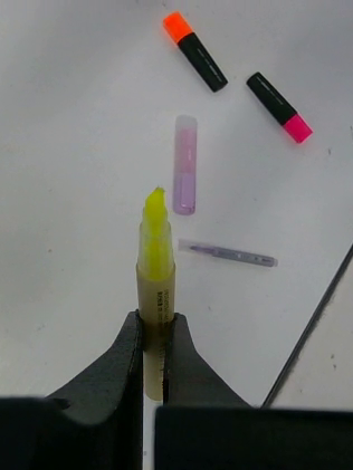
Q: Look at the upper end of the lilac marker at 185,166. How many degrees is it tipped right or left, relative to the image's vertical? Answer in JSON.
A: {"direction": "right", "degrees": 2}
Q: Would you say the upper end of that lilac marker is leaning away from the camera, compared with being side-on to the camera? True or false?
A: True
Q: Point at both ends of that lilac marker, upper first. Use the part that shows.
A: 187,115 and 183,214
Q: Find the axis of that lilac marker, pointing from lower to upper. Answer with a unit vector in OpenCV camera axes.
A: (0.04, -0.93, 0.36)
